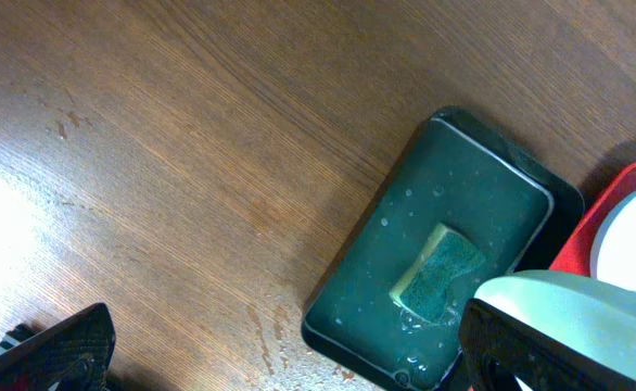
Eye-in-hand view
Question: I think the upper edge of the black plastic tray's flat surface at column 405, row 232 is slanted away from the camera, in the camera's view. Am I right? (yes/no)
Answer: No

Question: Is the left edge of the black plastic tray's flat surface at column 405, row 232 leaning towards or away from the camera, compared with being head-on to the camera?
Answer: Towards the camera

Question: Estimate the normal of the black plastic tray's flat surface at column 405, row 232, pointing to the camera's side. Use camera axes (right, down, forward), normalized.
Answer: (0.15, 0.08, -0.99)

